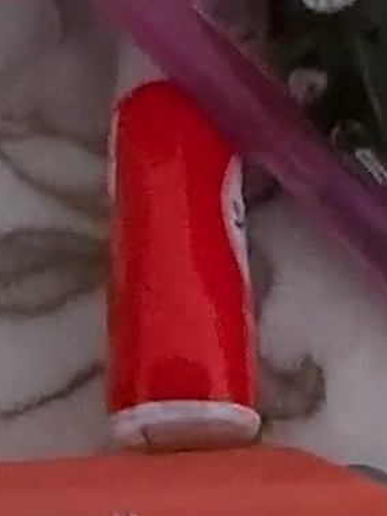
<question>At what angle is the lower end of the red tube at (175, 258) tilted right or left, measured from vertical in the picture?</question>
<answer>Right by 5 deg.</answer>
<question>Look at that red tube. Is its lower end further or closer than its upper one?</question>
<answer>Closer.</answer>
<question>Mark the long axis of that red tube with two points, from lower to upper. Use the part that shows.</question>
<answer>(192, 449) and (159, 67)</answer>
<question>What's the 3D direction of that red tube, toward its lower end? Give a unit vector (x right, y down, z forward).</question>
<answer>x=0.09, y=0.91, z=-0.41</answer>
